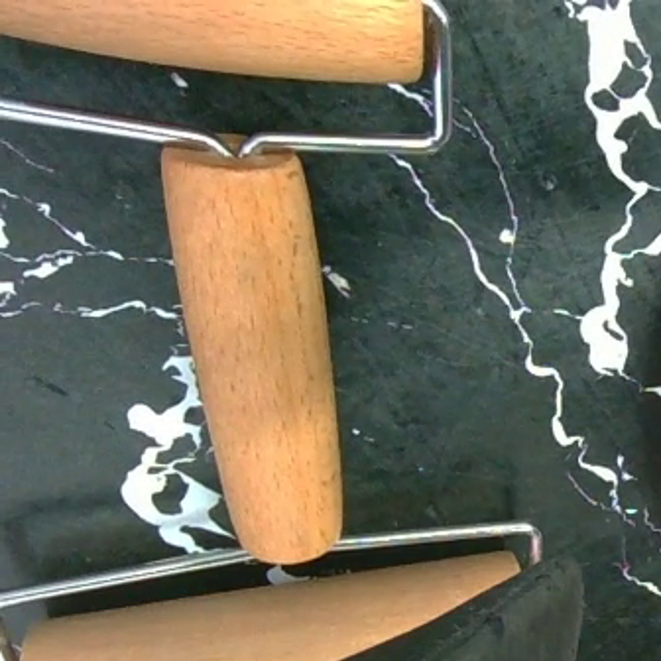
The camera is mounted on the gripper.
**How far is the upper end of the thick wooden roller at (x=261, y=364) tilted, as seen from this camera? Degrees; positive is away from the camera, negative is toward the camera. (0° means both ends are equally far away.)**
-28

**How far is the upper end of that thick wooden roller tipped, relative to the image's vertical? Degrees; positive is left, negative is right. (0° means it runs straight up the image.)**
8

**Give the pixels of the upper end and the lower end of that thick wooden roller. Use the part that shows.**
(x=232, y=150) and (x=289, y=563)

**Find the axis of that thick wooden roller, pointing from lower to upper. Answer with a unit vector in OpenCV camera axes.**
(-0.04, -0.90, -0.43)

